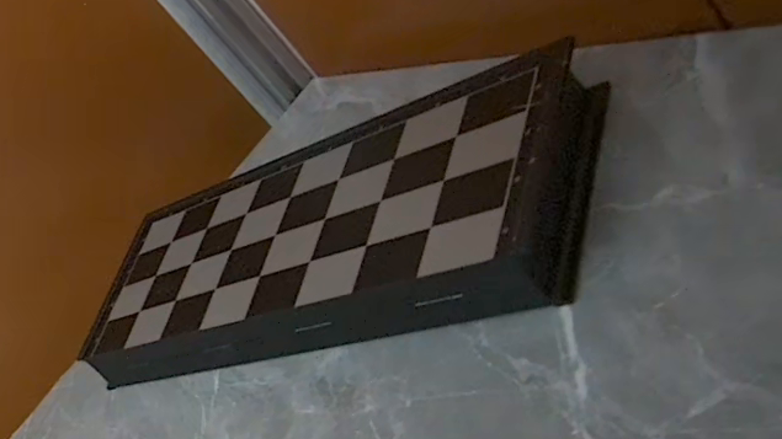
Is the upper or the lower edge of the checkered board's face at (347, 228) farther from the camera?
the upper edge
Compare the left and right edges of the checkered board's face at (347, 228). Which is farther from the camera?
the left edge
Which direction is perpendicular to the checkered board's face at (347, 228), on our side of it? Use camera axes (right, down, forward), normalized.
x=-0.52, y=-0.67, z=-0.54
